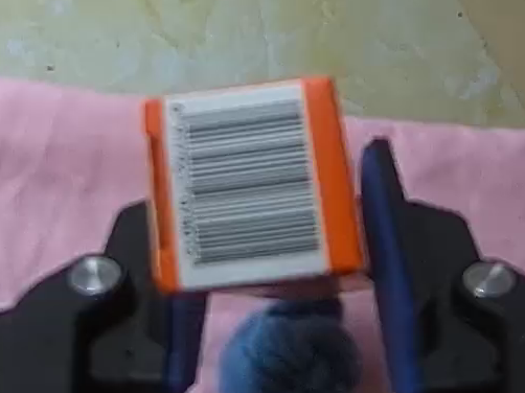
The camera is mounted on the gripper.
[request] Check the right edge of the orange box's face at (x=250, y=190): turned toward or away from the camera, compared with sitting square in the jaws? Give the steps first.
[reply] Normal (right, down, forward): [-0.17, -0.12, -0.98]
Line between the fingertips: [1.00, 0.01, -0.03]
Result: Toward.
